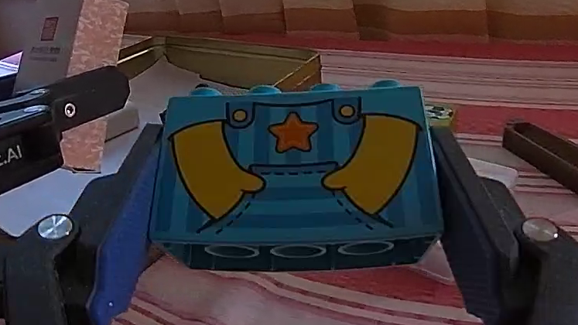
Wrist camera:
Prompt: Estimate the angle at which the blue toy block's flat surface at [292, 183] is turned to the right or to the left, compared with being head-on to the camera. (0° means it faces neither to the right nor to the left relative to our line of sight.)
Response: 5° left.

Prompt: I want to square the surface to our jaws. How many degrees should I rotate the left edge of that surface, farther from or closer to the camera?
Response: Turn it 5° closer to the camera.

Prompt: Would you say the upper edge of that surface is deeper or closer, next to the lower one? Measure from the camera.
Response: Deeper.

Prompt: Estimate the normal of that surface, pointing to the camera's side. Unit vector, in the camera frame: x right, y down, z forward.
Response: [-0.09, -0.35, -0.93]

